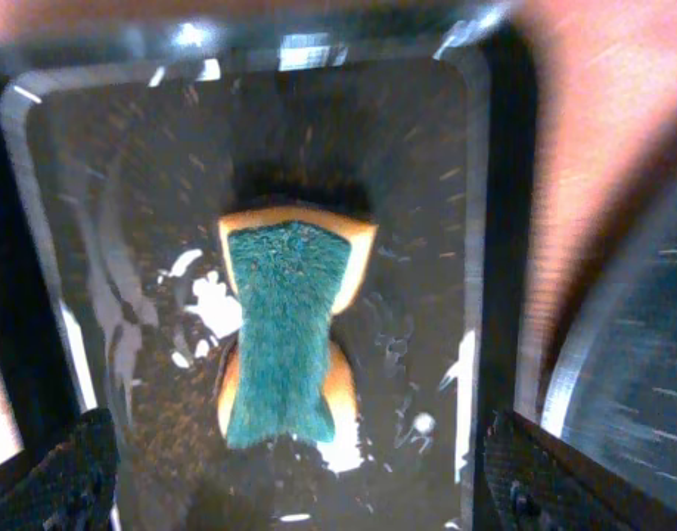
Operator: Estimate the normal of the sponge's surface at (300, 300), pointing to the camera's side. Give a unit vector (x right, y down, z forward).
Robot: (0.05, 0.23, -0.97)
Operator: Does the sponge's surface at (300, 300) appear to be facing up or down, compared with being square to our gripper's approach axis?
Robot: up
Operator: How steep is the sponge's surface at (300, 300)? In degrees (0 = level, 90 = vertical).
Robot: 4 degrees
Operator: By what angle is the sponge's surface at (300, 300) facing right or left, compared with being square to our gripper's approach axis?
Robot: 2 degrees left
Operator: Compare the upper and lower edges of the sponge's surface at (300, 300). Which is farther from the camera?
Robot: the lower edge
